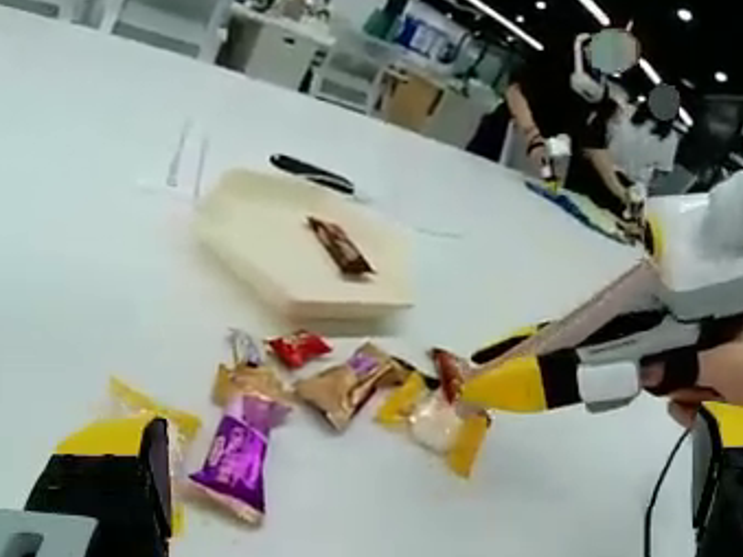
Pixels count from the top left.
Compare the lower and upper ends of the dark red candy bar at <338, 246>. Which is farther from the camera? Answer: the upper end
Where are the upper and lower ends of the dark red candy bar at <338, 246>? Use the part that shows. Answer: <311, 214> and <366, 277>
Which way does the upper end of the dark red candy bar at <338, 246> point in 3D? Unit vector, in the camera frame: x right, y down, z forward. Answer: [-0.54, -0.60, 0.59]
